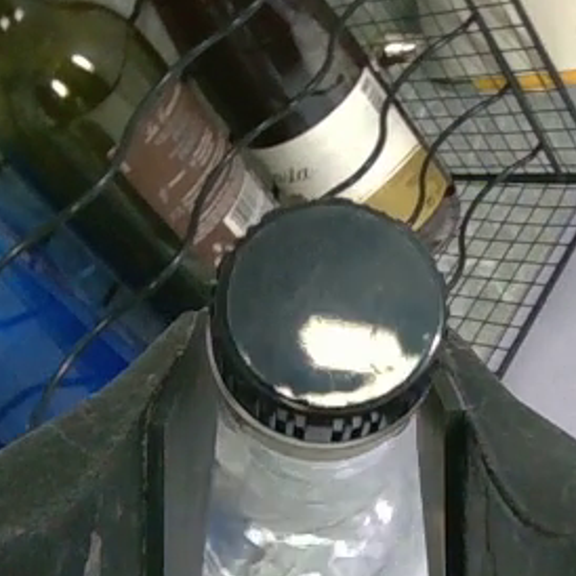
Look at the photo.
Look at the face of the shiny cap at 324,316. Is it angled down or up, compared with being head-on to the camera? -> Up.
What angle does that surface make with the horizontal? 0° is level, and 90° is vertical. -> 44 degrees.
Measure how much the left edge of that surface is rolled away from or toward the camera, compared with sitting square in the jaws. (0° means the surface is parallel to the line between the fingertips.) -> Toward by 5 degrees.
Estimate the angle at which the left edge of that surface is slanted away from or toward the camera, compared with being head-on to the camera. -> Toward by 2 degrees.
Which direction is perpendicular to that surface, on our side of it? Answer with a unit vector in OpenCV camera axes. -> x=0.00, y=-0.22, z=-0.97
